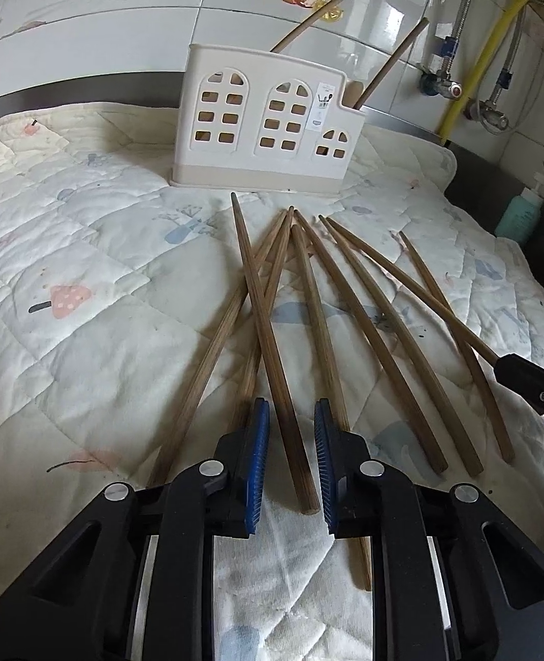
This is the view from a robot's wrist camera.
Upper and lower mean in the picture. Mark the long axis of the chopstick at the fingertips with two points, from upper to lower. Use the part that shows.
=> <233, 192> and <312, 513>
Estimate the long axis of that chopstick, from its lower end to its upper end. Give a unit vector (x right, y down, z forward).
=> [-0.19, -0.74, 0.65]
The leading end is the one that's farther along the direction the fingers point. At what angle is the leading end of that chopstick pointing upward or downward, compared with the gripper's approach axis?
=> up by 34 deg
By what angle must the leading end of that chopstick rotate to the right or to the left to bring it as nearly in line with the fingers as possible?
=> turn it right by 16 deg
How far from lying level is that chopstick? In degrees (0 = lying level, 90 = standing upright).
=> 0 deg
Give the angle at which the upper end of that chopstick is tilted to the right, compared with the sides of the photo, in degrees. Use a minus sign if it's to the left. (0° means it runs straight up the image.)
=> -14
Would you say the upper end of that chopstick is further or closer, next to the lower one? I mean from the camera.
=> further
